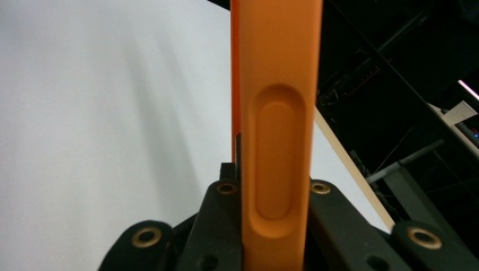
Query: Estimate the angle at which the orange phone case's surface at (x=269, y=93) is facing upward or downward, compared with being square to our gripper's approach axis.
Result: 2° down
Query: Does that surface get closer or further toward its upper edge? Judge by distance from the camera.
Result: Closer
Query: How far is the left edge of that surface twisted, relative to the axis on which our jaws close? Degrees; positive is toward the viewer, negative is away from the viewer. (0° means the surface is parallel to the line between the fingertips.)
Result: -2
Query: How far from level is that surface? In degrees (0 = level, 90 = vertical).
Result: 70°
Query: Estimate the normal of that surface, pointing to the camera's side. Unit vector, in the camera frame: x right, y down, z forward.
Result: (-0.04, 0.33, -0.94)
